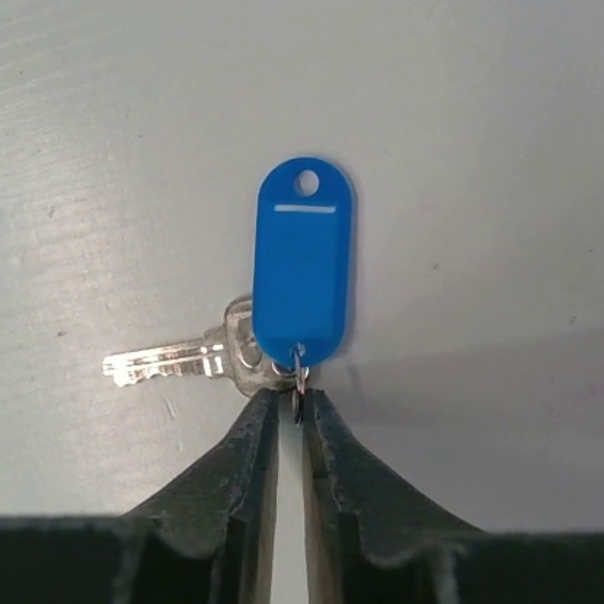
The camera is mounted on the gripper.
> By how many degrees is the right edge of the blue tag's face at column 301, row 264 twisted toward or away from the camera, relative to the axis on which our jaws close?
toward by 9 deg
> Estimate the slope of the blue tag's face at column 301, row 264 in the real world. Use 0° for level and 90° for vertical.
2 deg
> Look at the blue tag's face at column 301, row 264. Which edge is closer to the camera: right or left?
right
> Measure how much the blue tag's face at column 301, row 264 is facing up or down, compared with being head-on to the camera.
up by 3 deg
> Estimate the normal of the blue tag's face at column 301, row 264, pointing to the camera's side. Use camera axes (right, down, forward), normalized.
(-0.15, 0.01, -0.99)
